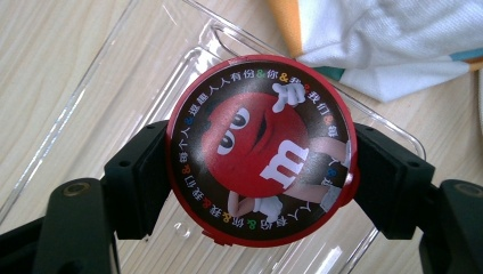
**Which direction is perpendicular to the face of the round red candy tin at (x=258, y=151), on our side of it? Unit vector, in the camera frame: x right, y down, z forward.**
x=-0.09, y=0.00, z=-1.00

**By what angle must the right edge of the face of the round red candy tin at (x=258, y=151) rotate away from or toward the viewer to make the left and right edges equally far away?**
Turn it 1° away from the viewer

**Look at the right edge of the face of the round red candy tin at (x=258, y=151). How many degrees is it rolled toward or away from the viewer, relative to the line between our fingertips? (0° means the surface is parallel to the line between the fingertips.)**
5° toward the viewer

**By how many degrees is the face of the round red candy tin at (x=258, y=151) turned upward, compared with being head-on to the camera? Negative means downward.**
-4

